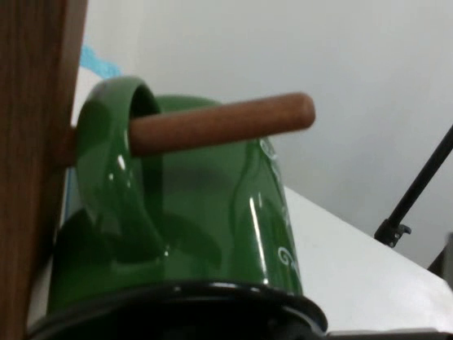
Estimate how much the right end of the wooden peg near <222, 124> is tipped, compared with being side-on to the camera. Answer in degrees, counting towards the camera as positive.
8

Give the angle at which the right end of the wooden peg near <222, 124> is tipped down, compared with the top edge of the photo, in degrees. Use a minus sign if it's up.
-10

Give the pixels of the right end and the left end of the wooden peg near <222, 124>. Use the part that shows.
<313, 107> and <129, 141>

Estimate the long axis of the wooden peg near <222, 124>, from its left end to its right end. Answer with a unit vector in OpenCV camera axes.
x=0.97, y=-0.17, z=-0.14

